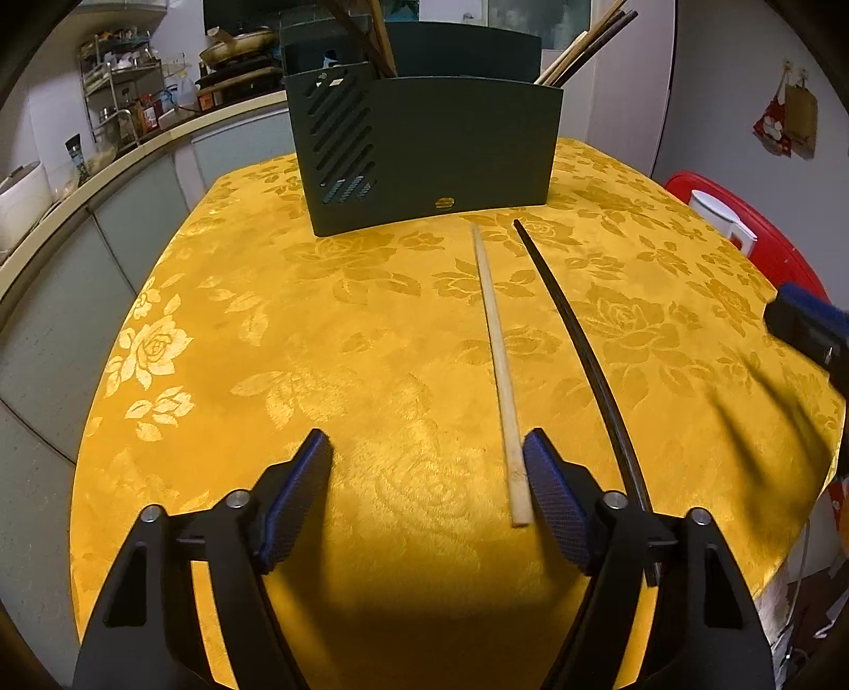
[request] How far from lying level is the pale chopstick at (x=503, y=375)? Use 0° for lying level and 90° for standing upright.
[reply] 0 degrees
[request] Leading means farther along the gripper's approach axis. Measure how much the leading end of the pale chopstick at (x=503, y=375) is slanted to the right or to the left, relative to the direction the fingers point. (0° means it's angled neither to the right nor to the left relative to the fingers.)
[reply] 1 degree to the right
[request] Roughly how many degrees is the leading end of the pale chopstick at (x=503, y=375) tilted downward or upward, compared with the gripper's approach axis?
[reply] 35 degrees upward
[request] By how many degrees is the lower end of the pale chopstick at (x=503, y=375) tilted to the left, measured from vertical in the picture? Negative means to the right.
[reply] -9
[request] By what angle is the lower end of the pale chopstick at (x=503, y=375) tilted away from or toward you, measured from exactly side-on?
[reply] 44 degrees toward me
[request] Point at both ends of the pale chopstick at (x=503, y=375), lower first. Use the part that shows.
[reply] (x=521, y=526) and (x=473, y=224)
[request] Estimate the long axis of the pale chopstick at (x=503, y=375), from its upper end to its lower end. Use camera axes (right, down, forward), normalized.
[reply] x=-0.01, y=0.76, z=-0.66
